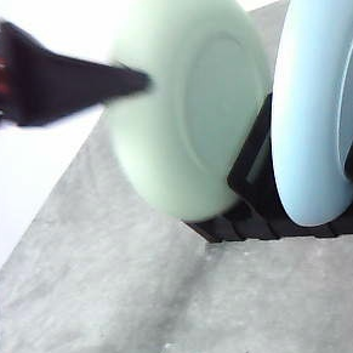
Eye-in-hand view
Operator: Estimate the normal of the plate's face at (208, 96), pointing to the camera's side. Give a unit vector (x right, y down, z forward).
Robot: [0.76, 0.08, -0.65]
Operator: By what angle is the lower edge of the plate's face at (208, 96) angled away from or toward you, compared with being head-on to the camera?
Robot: 2° away
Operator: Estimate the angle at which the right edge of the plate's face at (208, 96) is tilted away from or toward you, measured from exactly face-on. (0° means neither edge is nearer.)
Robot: 52° away
